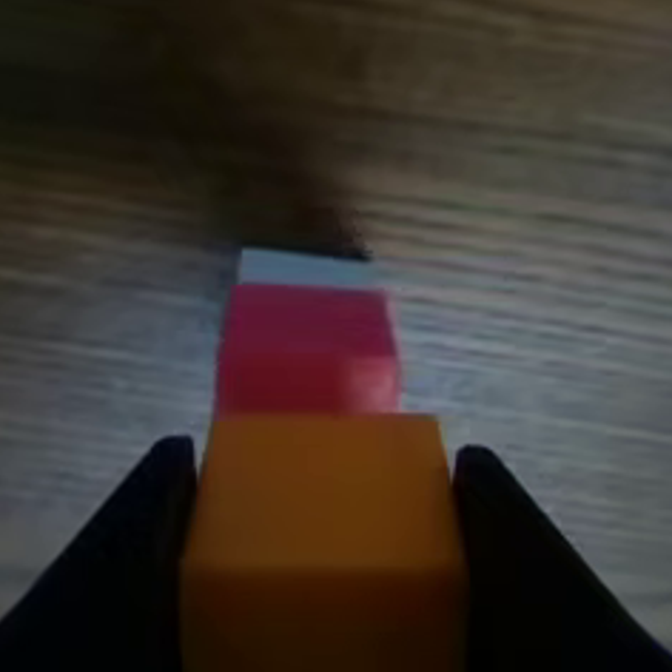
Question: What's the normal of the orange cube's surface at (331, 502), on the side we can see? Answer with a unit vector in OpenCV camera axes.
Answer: x=0.04, y=-0.86, z=-0.50

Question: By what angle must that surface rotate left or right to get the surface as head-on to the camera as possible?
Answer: turn it left by 4°

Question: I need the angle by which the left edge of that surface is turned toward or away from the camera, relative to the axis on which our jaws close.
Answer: toward by 2°

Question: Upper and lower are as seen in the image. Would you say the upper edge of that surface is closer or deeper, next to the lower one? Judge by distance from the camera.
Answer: deeper

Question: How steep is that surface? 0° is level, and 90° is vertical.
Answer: 83°

